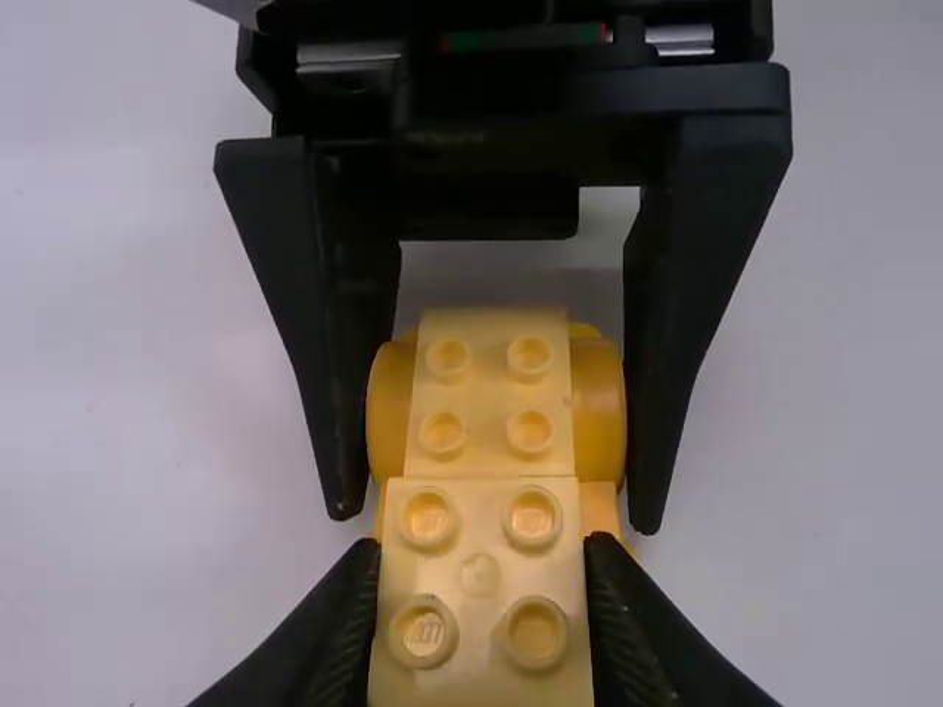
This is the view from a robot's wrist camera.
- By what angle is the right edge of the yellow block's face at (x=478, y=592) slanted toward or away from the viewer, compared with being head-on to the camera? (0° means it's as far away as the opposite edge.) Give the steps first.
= Normal (right, down, forward): [-0.08, -0.51, -0.86]
Result: 4° toward
